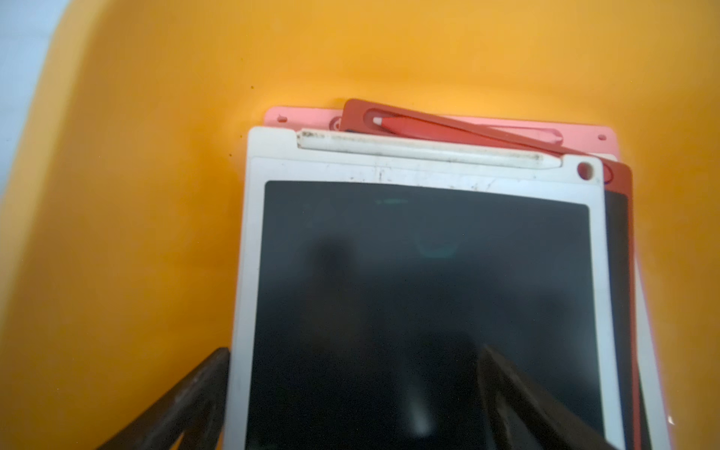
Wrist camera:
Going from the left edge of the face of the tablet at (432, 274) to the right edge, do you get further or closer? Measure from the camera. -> Further
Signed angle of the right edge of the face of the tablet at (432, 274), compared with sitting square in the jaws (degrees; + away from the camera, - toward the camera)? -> 4
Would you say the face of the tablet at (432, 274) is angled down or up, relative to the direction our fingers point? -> Up
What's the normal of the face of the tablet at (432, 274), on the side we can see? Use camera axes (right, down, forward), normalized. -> [0.09, -0.06, -0.99]
